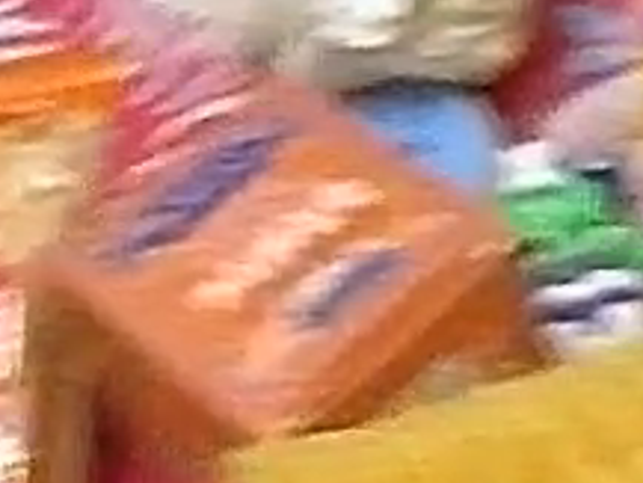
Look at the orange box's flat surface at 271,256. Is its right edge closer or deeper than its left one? Closer
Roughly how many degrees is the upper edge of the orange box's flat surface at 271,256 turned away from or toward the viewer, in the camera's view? 43 degrees away
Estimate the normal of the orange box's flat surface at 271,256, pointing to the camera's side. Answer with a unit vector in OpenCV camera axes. (-0.23, -0.67, -0.71)
